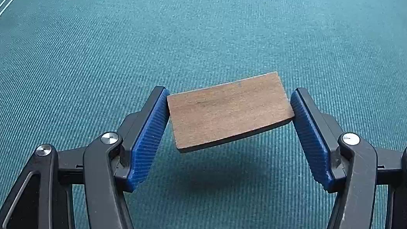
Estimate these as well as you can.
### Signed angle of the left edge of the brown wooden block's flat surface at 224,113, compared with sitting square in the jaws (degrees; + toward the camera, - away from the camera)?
2

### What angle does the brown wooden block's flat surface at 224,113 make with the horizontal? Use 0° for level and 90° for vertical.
4°.

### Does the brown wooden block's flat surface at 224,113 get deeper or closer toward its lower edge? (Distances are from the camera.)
Closer.

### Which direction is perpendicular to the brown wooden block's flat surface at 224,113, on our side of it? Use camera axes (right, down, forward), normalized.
[-0.03, -0.36, -0.93]

